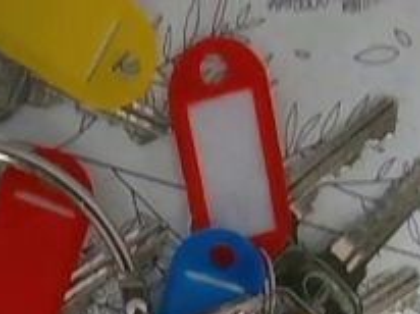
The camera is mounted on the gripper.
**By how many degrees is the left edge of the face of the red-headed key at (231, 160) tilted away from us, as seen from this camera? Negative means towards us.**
-2

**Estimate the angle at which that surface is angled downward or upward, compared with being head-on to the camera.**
Up by 1°

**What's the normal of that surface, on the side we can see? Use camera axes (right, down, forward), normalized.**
[0.01, -0.02, -1.00]

